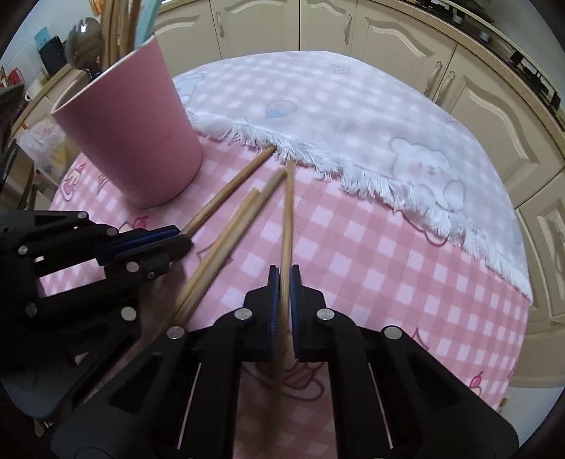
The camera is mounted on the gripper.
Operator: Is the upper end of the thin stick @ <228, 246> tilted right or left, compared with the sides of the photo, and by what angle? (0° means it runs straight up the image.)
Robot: right by 35°
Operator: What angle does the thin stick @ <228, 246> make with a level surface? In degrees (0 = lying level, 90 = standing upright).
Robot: 3°
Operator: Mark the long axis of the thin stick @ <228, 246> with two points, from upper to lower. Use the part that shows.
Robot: <284, 169> and <176, 325>
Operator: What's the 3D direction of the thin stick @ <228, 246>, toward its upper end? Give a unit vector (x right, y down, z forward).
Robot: x=0.51, y=-0.80, z=0.31
